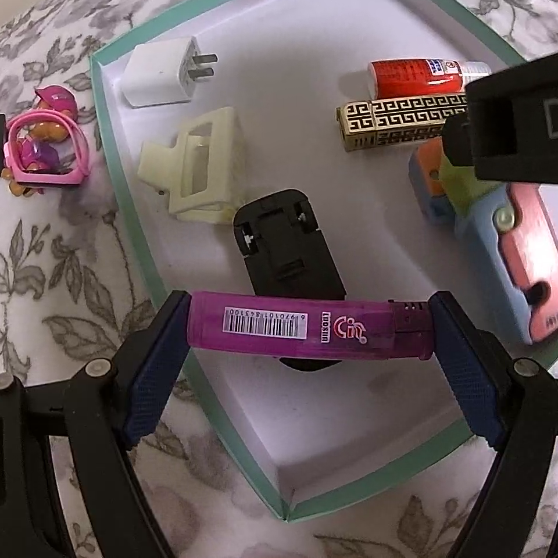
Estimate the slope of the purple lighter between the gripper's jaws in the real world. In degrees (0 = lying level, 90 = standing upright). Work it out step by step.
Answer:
Ends: right x=433, y=328; left x=187, y=321
Axis, left to right (right, down, forward): x=1.00, y=0.04, z=-0.08
Up: x=-0.16, y=-0.18, z=-0.97
Result: 5 degrees
